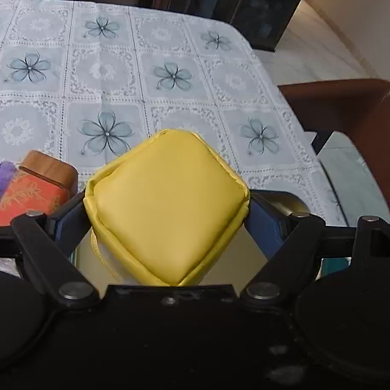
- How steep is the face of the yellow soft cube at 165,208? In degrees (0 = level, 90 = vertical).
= 11°
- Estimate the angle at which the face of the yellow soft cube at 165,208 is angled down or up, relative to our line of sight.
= 21° up
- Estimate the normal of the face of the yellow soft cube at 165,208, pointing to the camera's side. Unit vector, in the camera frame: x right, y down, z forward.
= [0.14, -0.40, -0.91]
